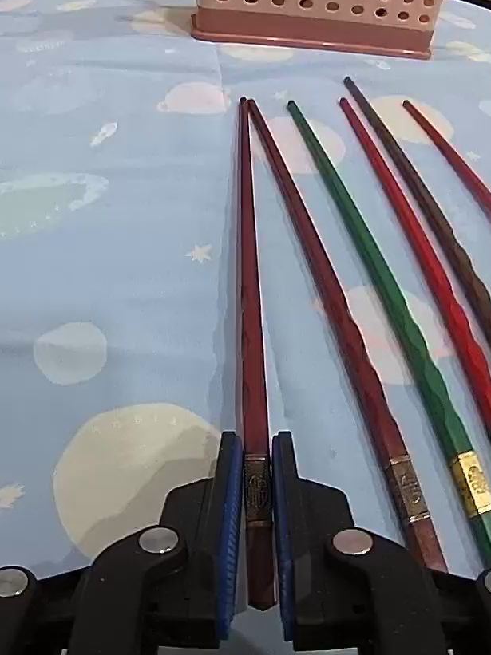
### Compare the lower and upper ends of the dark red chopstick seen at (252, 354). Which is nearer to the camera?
lower

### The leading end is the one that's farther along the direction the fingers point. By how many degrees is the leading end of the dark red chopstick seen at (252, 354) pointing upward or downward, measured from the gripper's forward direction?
36° up

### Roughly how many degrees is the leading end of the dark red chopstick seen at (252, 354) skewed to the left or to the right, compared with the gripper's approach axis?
2° left

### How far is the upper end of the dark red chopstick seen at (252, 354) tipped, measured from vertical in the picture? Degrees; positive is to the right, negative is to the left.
-2

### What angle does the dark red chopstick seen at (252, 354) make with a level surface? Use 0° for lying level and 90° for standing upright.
3°

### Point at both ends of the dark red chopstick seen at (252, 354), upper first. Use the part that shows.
(243, 98) and (262, 609)

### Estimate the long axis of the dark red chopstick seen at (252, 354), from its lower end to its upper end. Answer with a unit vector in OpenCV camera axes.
x=-0.02, y=-0.79, z=0.61

